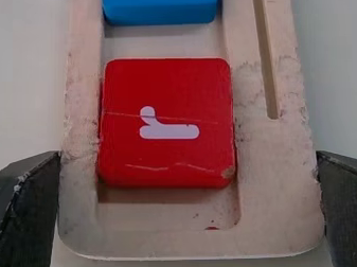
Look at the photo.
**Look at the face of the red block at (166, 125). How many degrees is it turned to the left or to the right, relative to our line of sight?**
0 degrees

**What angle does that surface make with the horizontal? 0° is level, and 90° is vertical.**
3 degrees

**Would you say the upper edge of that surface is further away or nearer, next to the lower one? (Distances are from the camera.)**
further away

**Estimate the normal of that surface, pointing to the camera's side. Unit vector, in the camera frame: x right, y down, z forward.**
x=0.02, y=-0.35, z=-0.93

